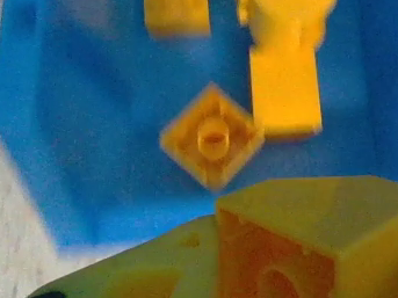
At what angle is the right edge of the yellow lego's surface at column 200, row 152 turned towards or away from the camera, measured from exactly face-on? 0 degrees
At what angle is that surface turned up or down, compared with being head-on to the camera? up by 4 degrees
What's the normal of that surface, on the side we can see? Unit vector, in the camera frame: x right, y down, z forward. (-0.01, -0.08, -1.00)
